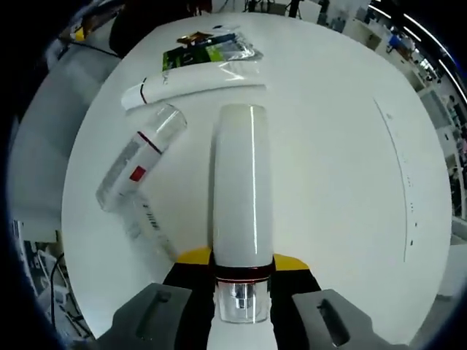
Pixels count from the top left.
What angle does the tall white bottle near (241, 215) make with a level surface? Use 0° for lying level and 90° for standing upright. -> 1°
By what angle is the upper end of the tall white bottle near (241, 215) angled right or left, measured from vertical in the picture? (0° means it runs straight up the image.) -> 0°
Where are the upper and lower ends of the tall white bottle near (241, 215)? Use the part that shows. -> (242, 104) and (241, 323)
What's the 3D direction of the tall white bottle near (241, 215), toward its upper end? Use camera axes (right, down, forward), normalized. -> x=0.02, y=-0.95, z=0.30
